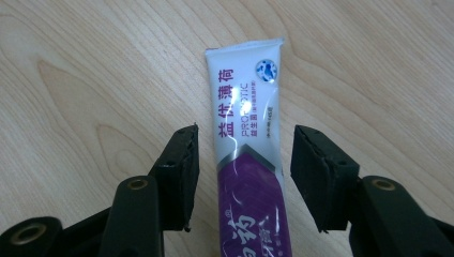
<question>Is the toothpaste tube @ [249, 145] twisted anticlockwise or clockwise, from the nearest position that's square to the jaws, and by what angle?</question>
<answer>Anticlockwise by 4°.</answer>
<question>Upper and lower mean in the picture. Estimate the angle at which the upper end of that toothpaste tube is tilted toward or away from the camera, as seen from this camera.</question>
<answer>Away from the camera by 10°.</answer>
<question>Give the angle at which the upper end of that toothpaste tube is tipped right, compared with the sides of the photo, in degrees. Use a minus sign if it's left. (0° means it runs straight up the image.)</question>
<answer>-4</answer>
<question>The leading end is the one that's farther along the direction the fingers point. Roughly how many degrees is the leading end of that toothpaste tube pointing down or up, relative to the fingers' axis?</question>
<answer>Up by 59°.</answer>
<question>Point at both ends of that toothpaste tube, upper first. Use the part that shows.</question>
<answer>[241, 41] and [257, 256]</answer>
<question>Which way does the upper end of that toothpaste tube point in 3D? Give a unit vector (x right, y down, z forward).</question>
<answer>(-0.05, -0.97, 0.22)</answer>
